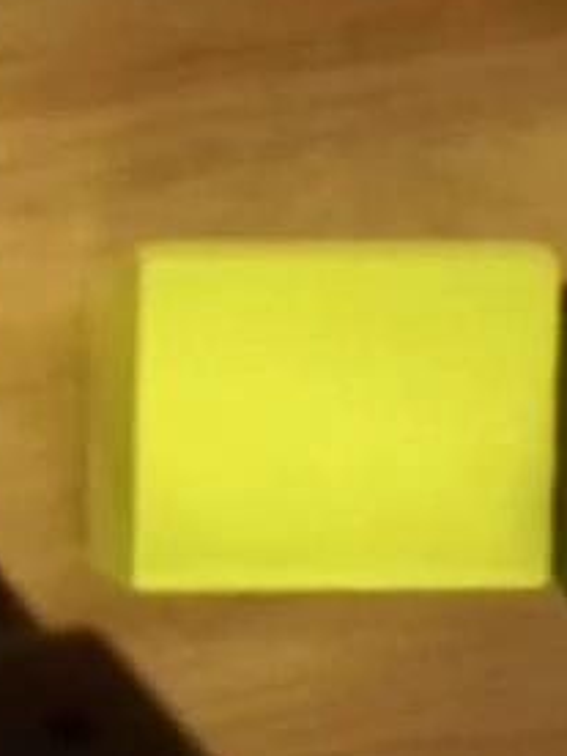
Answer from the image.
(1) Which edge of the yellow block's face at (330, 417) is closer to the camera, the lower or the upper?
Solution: The upper edge.
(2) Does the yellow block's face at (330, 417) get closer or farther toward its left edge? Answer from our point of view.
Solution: Closer.
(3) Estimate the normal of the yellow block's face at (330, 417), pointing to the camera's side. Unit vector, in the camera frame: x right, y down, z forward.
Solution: [0.21, 0.16, -0.97]
